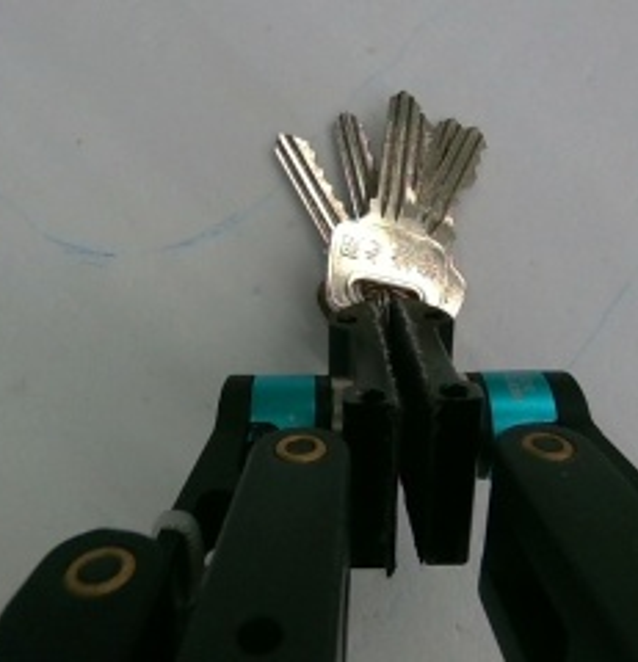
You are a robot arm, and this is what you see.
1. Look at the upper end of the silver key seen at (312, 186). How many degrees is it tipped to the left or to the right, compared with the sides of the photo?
Left by 29 degrees.
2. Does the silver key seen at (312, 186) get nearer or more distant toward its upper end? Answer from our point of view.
More distant.
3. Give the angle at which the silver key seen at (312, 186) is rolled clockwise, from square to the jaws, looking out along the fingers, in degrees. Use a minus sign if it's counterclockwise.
-31
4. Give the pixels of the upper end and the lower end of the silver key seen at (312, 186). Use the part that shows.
(283, 134) and (339, 237)
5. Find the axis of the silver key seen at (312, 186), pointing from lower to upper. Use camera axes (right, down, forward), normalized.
[-0.46, -0.88, 0.12]
